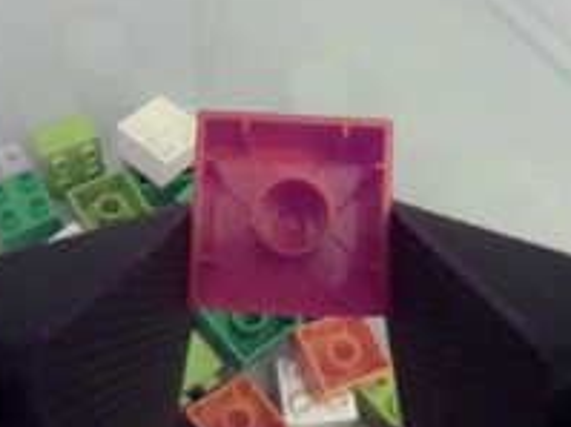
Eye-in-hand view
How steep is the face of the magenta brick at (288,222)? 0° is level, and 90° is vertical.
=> 31°
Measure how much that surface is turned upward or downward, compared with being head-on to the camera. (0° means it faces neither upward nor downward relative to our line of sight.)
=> 2° up
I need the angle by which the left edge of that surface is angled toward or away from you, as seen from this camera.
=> 0°
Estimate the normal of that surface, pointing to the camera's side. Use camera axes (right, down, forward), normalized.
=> [-0.01, -0.04, -1.00]
